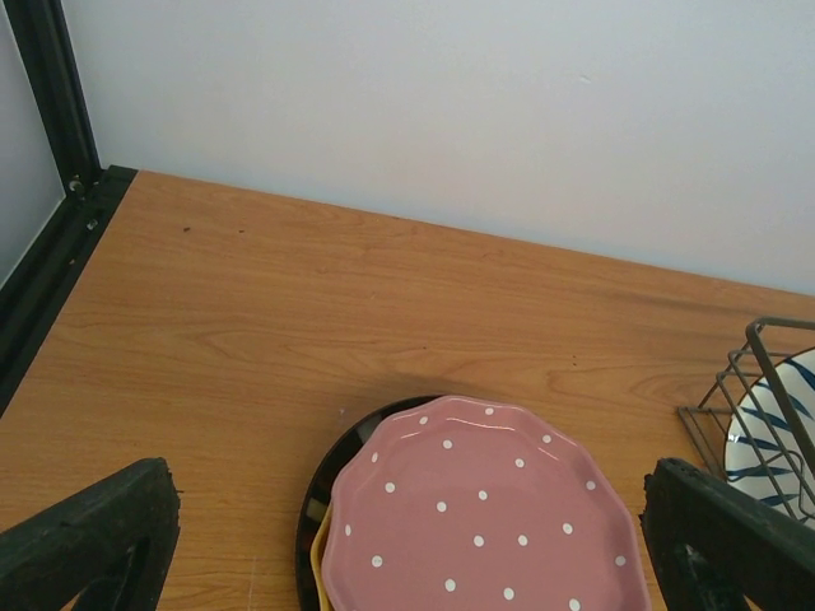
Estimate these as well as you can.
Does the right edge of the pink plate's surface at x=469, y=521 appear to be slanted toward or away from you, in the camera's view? away
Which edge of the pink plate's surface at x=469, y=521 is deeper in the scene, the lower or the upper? upper
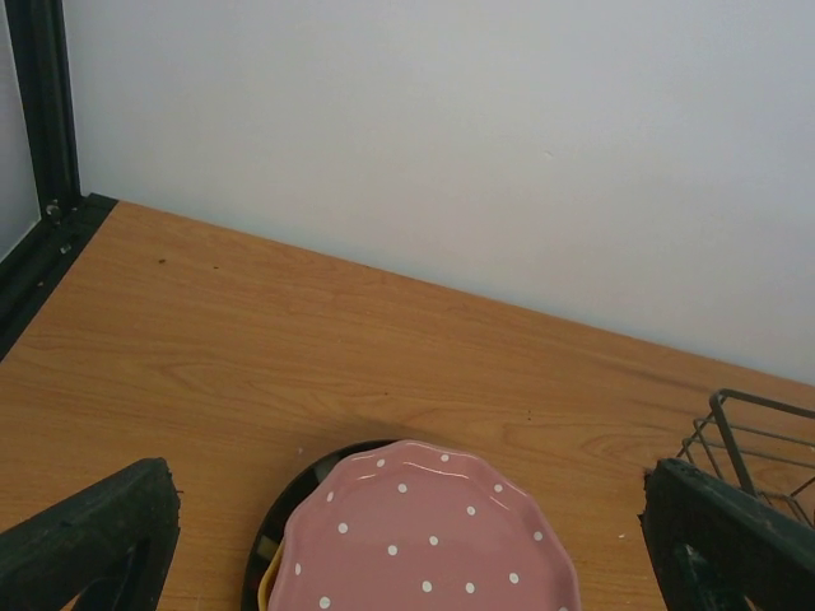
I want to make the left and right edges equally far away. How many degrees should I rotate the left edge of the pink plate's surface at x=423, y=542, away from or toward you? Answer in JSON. {"turn": "away", "degrees": 20}
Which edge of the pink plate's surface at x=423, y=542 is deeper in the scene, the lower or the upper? upper
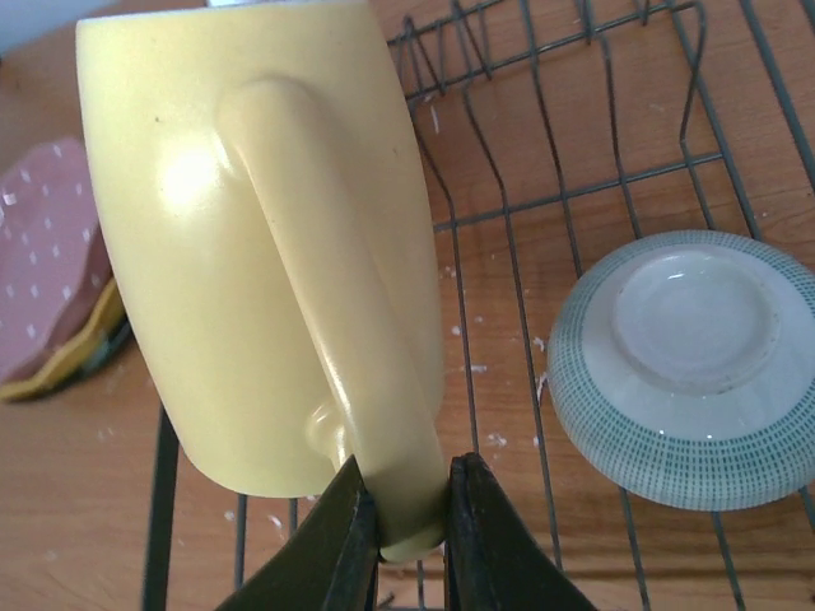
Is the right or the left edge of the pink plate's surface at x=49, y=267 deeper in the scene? left
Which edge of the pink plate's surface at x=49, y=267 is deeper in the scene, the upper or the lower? upper
